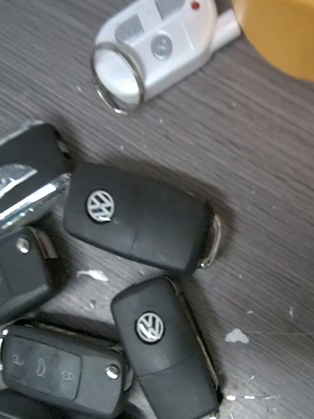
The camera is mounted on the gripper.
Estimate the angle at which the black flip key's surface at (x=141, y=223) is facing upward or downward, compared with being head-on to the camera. upward by 2 degrees
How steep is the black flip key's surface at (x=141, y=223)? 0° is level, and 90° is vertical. 5 degrees
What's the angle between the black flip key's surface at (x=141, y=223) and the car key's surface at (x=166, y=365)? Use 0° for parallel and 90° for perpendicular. 4 degrees
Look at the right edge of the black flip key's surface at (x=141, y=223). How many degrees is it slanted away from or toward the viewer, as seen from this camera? toward the viewer by 20 degrees
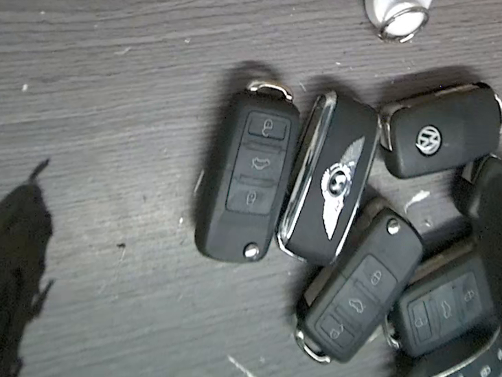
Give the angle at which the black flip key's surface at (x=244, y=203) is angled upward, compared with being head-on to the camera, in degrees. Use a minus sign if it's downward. -29
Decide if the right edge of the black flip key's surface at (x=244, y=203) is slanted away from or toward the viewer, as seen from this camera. away from the viewer
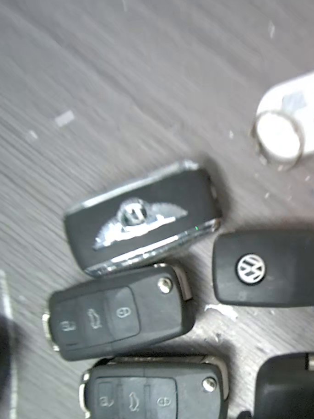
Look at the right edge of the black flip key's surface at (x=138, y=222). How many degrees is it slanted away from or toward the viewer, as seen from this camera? toward the viewer by 30 degrees
